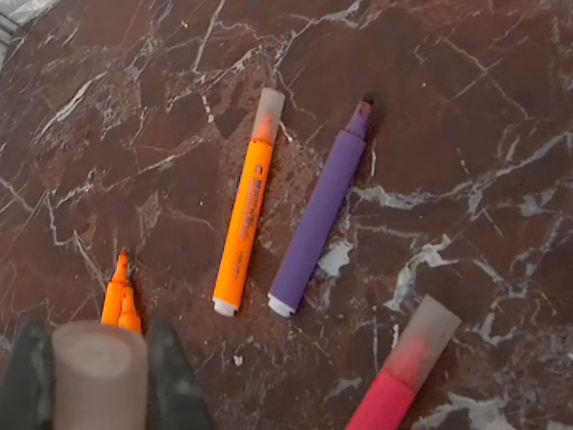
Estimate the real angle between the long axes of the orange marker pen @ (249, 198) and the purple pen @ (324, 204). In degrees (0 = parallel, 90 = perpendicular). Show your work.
Ends: lower (223, 314); upper (274, 90)
Axis, upper to lower (right, down, forward): [-0.25, 0.94, -0.24]
Other ends: upper (370, 100); lower (277, 313)
Other axis, lower to upper: [0.46, -0.89, 0.03]
Result: 17 degrees.
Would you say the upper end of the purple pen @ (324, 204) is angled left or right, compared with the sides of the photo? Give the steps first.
Ends: upper (370, 100); lower (277, 313)
Result: Right.
